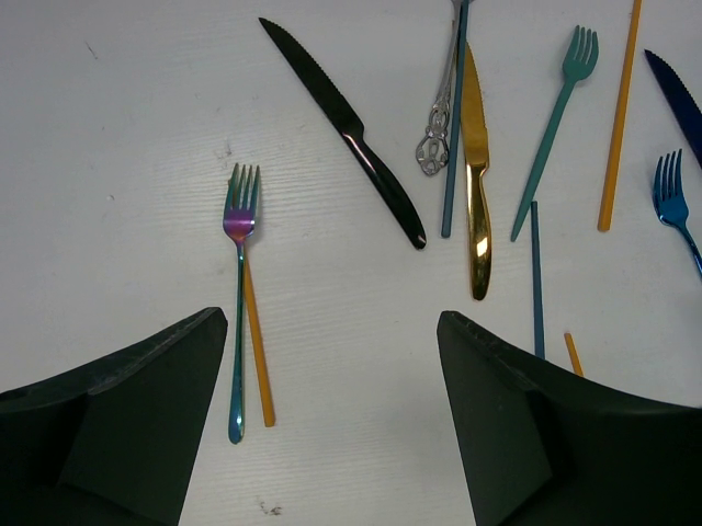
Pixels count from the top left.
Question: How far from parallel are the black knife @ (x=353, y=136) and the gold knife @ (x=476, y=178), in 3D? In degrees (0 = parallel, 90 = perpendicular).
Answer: 32°

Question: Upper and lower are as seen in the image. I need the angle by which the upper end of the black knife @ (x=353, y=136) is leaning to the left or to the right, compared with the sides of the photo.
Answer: 35° left

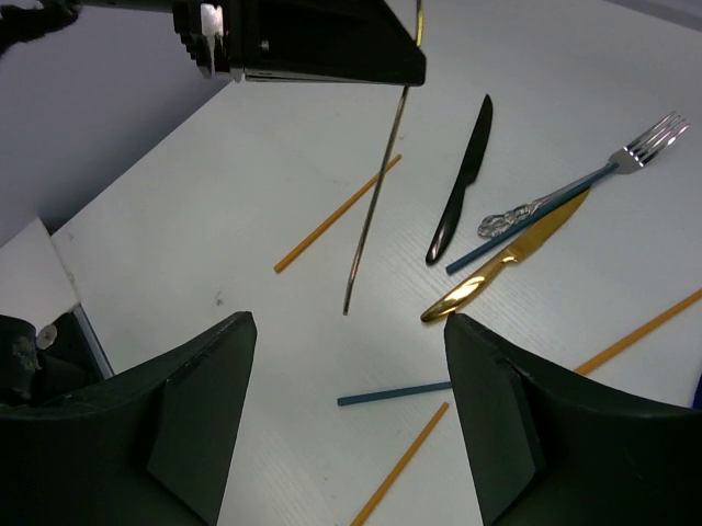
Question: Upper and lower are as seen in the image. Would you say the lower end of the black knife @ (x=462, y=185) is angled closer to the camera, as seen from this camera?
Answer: yes

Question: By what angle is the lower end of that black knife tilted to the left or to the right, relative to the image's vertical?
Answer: 20° left

